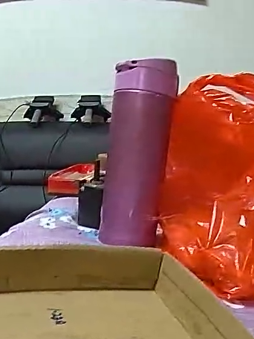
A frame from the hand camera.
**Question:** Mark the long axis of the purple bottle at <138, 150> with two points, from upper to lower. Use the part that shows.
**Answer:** <150, 55> and <123, 247>

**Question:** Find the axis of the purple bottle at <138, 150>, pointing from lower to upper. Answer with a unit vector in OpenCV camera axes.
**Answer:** x=0.14, y=-0.99, z=0.01

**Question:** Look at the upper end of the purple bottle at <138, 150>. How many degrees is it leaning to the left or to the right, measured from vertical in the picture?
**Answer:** right by 8 degrees

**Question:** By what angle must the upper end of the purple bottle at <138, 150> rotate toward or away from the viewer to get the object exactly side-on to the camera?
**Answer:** turn it toward the viewer by 4 degrees

